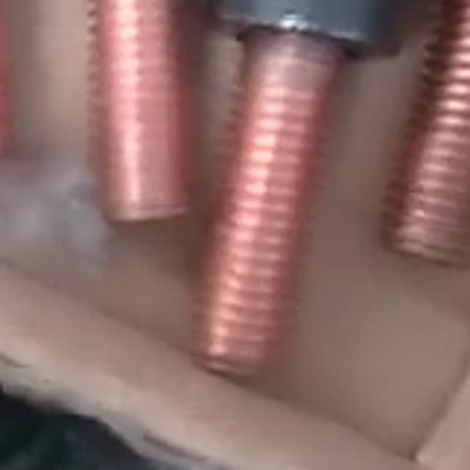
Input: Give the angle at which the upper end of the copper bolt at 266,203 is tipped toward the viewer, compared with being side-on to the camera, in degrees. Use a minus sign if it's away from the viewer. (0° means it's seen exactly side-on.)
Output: 4
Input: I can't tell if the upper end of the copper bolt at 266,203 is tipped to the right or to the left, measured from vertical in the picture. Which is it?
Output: To the right.
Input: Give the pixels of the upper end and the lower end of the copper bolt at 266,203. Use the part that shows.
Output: 301,33 and 232,374
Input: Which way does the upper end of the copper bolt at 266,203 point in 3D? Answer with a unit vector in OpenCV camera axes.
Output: (0.20, -0.97, -0.10)
